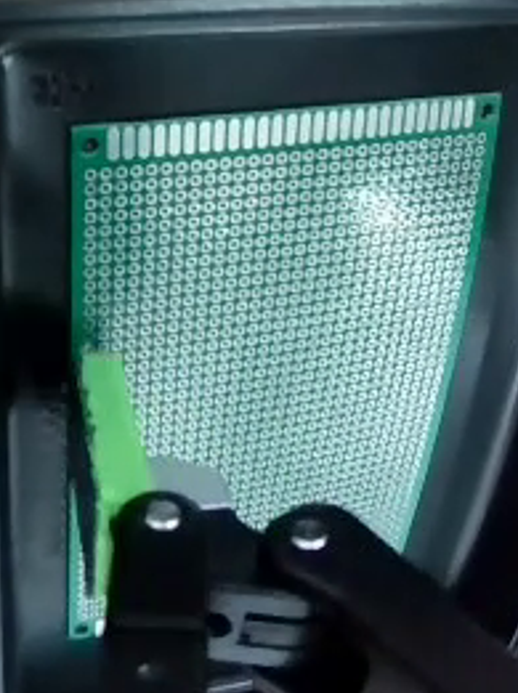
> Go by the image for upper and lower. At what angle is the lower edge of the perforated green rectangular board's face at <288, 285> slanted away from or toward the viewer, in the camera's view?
Away by 32°.
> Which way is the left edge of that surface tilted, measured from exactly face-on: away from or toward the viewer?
Toward.
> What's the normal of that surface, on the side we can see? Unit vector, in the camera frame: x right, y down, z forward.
[0.37, 0.54, -0.76]
